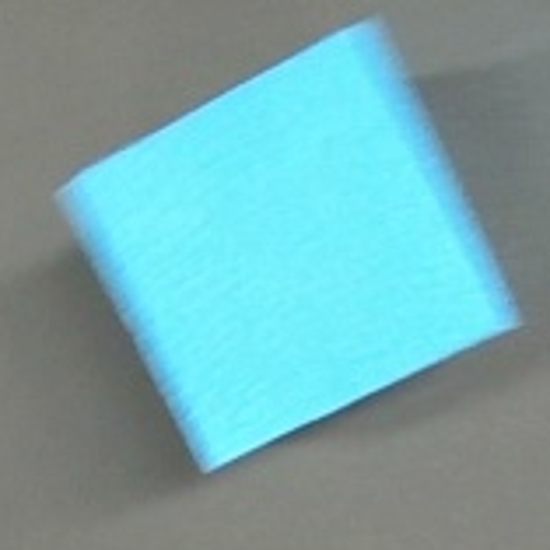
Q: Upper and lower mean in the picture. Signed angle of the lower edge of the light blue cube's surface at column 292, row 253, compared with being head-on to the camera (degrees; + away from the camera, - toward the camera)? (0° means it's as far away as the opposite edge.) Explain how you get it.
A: Normal (right, down, forward): (-0.06, -0.05, -1.00)
Result: -4
